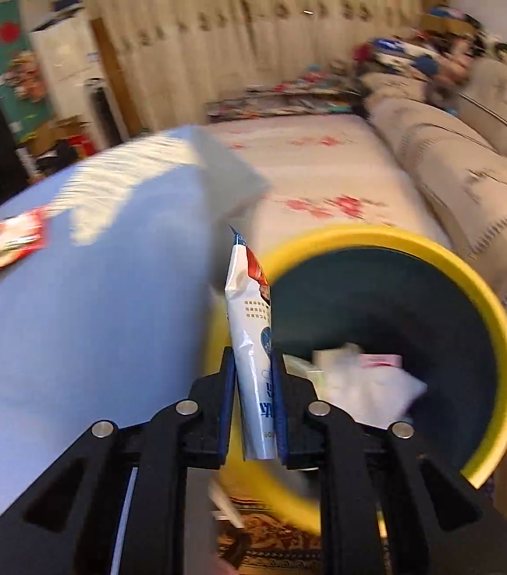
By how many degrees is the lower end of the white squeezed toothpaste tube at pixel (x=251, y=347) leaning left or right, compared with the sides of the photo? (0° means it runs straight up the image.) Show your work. Ends: lower (x=261, y=460); upper (x=243, y=232)
Result: 5 degrees right
